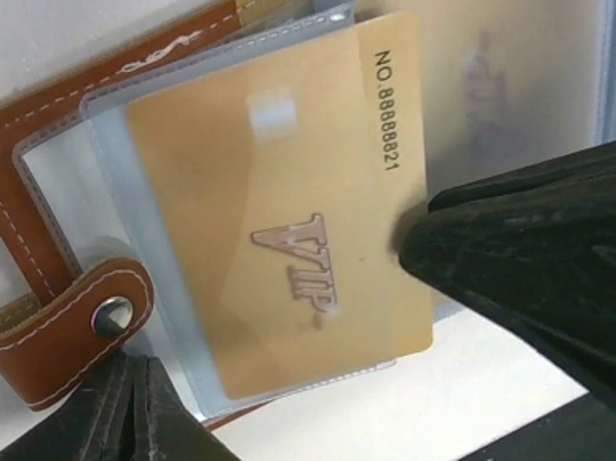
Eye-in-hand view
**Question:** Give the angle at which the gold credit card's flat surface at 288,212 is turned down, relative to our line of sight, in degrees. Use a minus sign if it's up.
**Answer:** 28

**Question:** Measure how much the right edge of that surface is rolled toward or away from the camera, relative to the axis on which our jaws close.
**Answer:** away by 5°

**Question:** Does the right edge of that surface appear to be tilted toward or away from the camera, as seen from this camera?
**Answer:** away

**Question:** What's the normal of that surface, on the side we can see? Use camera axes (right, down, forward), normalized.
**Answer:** (0.27, 0.48, -0.83)

